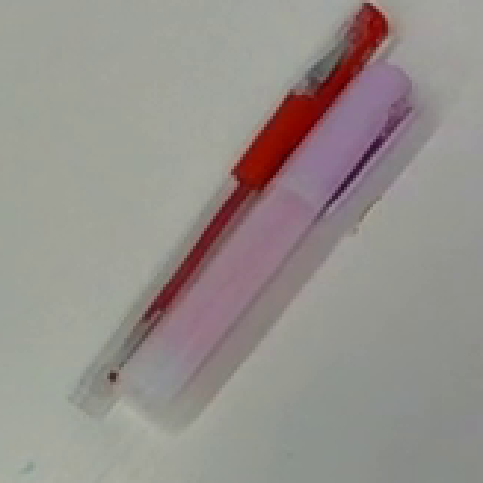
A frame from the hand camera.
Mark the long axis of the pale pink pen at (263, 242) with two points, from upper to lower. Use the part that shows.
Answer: (403, 72) and (135, 397)
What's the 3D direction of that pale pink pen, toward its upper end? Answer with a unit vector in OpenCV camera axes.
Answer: [0.61, -0.78, 0.17]
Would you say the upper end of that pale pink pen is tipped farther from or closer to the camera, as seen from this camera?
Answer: farther
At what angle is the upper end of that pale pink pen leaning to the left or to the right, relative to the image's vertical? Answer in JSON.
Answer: {"direction": "right", "degrees": 40}
